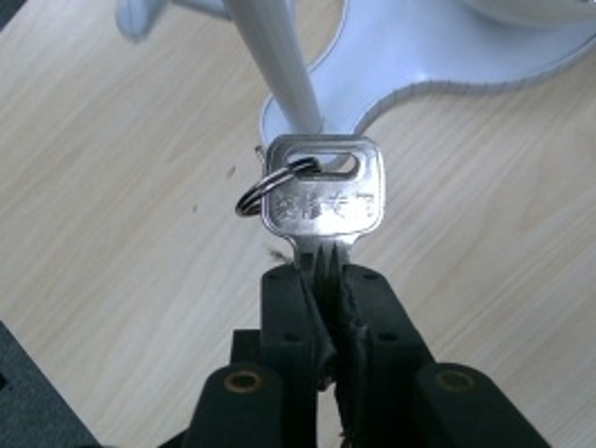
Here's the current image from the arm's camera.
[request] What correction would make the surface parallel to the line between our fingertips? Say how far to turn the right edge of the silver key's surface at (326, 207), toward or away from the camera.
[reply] turn it 3 degrees toward the camera
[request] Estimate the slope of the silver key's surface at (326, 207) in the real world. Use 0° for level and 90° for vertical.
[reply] 16 degrees
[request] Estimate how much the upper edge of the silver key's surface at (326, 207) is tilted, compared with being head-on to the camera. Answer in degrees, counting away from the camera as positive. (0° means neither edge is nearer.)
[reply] 3
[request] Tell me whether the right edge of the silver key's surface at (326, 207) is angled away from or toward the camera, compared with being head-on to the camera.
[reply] away
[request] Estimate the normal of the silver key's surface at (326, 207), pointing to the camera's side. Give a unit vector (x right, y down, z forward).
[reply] (0.09, -0.02, -1.00)
